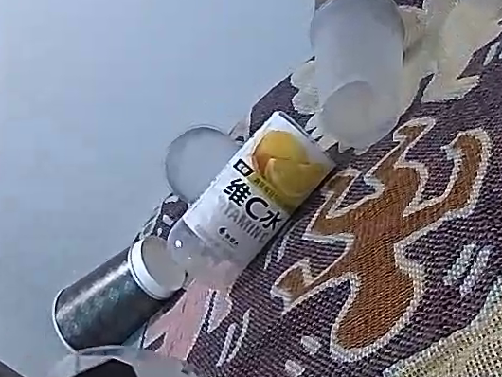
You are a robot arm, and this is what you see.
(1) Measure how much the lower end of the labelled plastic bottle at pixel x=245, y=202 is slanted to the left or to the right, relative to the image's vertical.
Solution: 39 degrees left
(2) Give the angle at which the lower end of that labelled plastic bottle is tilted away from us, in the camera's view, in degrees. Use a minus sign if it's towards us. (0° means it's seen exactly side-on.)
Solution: 5
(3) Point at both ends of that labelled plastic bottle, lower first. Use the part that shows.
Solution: x=188, y=275 and x=304, y=131
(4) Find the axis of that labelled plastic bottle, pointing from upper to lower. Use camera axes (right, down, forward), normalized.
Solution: x=-0.63, y=0.78, z=0.05
